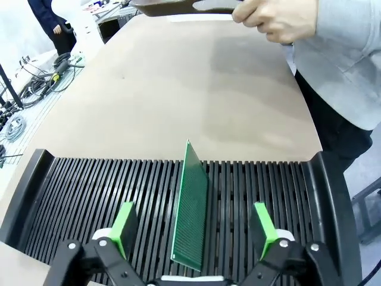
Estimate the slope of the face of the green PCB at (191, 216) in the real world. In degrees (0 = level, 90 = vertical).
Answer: 78 degrees
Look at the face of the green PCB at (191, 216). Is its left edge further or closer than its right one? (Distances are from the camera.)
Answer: Closer
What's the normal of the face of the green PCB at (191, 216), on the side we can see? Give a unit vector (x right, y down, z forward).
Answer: x=0.94, y=-0.13, z=-0.30
